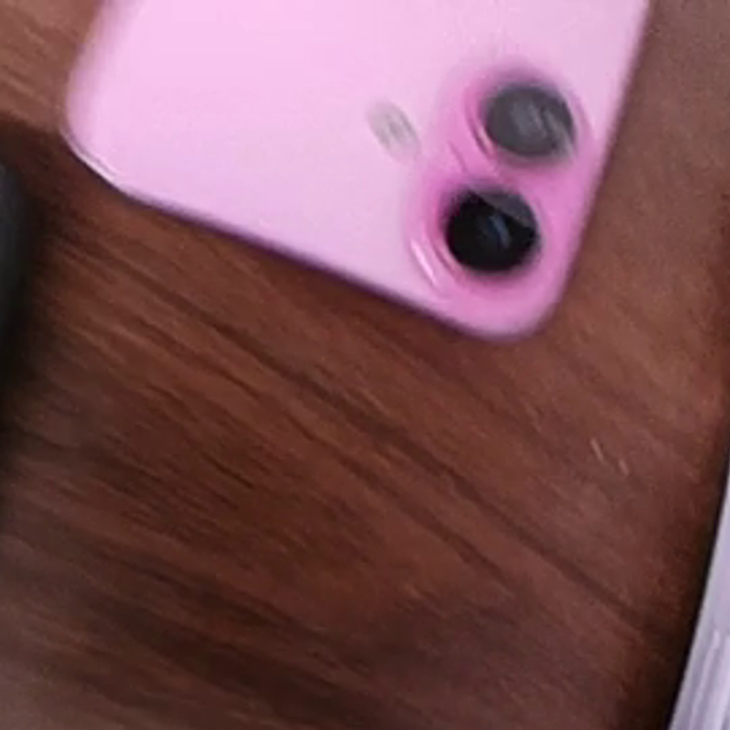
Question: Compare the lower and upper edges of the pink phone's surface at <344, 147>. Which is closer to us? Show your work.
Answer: Normal (right, down, forward): x=0.22, y=-0.10, z=-0.97
Result: The lower edge.

